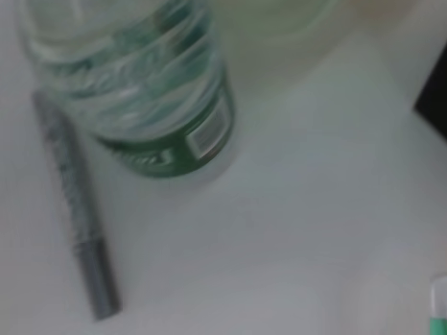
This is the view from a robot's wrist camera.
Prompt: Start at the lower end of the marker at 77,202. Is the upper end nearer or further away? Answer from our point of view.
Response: Further away

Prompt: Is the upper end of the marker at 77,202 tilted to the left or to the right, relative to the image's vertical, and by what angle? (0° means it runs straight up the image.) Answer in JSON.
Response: {"direction": "left", "degrees": 16}

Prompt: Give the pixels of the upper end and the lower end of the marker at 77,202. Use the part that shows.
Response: 45,90 and 109,316

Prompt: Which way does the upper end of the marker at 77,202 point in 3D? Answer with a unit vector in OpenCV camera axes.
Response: [-0.33, -0.91, 0.24]

